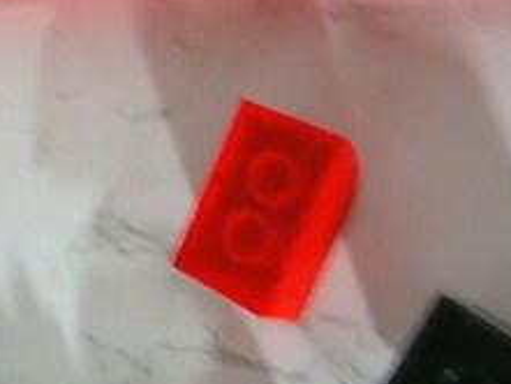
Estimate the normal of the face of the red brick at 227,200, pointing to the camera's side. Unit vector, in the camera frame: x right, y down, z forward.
x=-0.49, y=-0.17, z=-0.85
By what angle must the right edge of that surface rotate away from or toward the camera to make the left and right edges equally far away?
turn it 32° away from the camera
